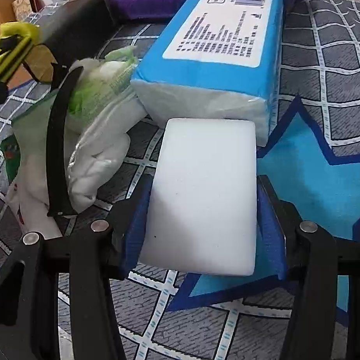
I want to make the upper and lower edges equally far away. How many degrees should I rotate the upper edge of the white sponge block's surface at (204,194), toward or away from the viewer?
Turn it 23 degrees toward the viewer.
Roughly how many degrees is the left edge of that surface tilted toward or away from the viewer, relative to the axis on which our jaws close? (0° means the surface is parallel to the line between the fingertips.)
4 degrees away from the viewer.
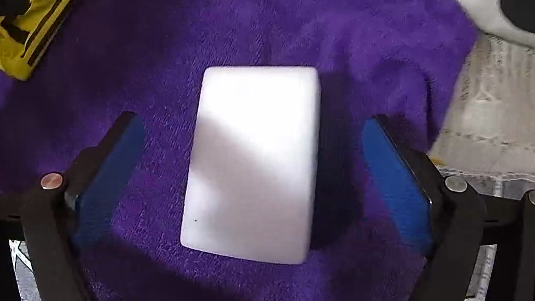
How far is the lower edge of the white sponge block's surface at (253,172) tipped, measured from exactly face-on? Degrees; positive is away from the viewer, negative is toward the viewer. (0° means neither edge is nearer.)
-6
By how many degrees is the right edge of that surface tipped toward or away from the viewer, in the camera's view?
13 degrees toward the viewer.
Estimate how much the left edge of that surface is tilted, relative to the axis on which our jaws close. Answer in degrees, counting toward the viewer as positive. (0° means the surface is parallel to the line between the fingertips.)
-14
